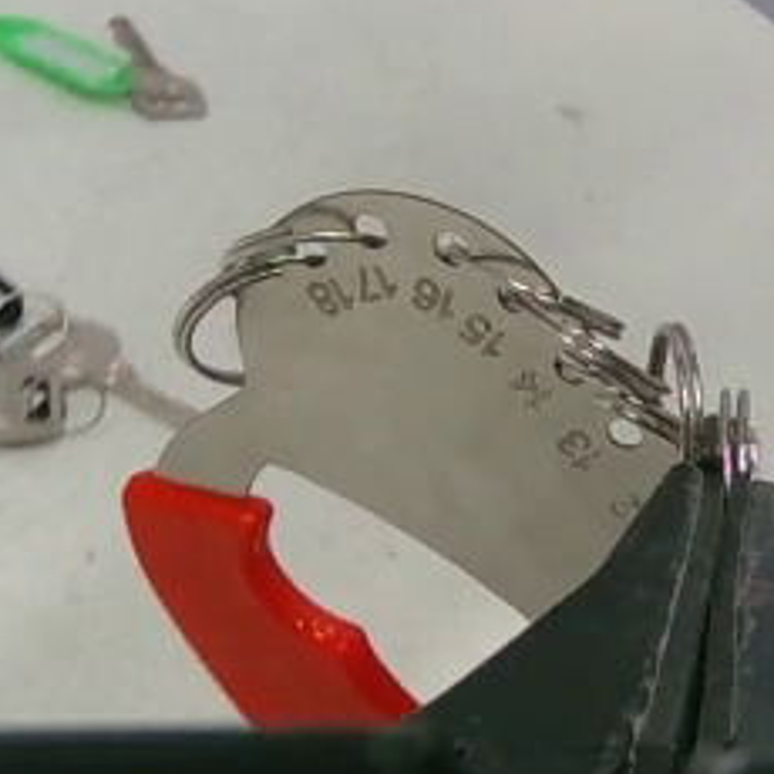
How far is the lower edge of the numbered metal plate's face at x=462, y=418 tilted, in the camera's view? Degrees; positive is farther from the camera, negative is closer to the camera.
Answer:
23
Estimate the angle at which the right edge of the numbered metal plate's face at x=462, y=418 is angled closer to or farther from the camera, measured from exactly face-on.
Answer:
28° closer
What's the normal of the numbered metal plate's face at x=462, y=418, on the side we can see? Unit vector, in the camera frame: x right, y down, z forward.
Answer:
x=-0.48, y=0.33, z=-0.81
